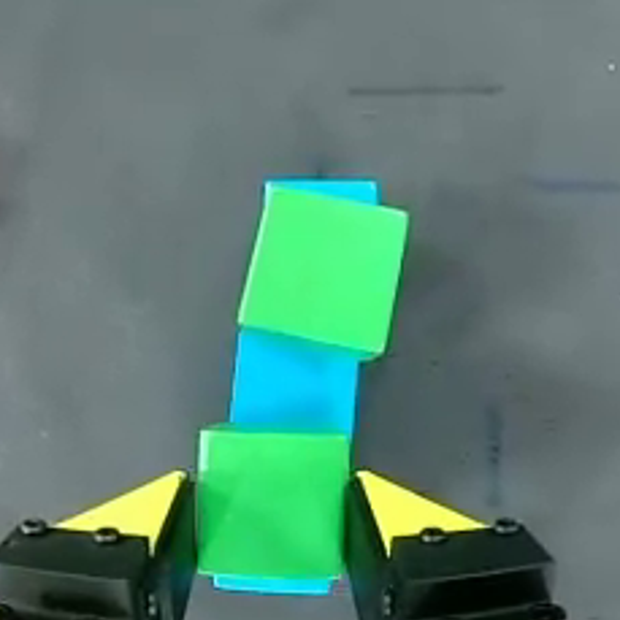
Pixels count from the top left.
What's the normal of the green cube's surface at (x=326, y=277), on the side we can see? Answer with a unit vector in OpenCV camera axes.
[0.00, -0.13, -0.99]
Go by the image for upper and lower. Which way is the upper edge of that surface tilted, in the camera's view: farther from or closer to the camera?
farther from the camera
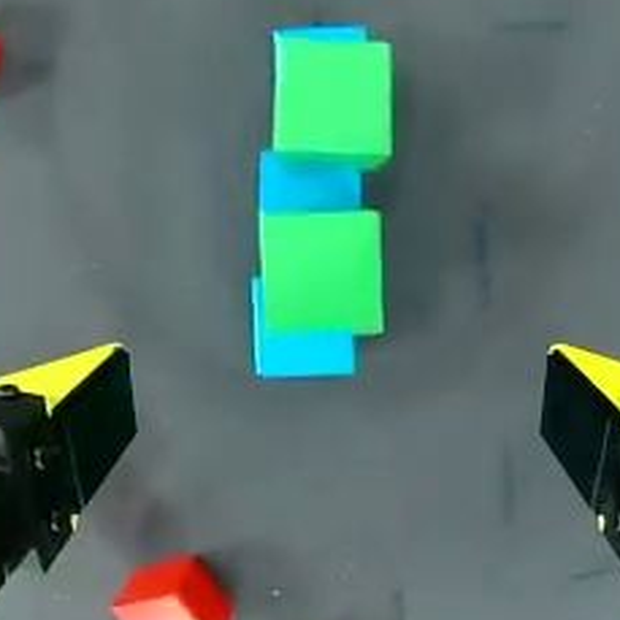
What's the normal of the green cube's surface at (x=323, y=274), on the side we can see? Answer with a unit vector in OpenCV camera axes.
[0.01, 0.09, -1.00]
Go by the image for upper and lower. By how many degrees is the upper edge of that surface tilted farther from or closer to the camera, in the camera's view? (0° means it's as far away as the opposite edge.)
closer to the camera by 2°
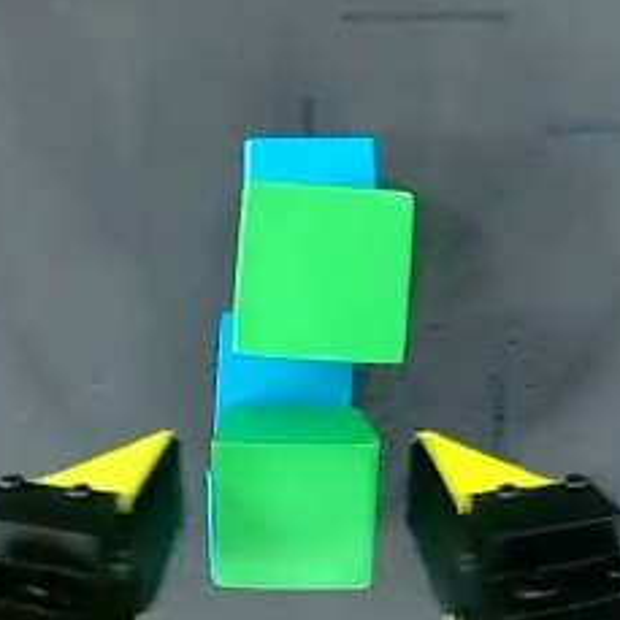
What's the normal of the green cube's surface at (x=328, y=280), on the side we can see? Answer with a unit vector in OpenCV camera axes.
[0.01, 0.07, -1.00]
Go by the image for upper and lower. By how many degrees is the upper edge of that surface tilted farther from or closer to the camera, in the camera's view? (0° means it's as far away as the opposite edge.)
closer to the camera by 1°
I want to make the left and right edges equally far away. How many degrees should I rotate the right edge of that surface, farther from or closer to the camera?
turn it closer to the camera by 2°
